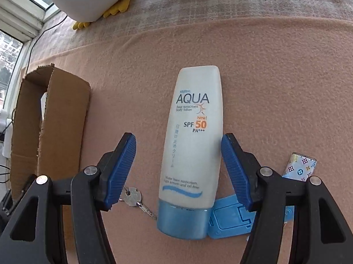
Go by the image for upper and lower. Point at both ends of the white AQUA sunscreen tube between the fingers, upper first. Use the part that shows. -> (x=199, y=64) and (x=182, y=238)
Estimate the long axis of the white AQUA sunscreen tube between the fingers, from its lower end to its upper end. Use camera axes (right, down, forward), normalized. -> [0.11, -0.99, 0.12]
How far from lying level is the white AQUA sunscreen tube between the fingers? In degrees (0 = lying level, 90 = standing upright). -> 3 degrees
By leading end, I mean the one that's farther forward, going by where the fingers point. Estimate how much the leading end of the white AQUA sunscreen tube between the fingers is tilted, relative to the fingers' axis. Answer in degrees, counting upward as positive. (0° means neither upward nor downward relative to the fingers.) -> 55
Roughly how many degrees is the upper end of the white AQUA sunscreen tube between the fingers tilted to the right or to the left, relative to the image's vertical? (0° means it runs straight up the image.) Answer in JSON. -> {"direction": "right", "degrees": 6}
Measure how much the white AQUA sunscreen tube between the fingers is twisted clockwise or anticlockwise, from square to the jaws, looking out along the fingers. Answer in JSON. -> {"direction": "clockwise", "degrees": 7}
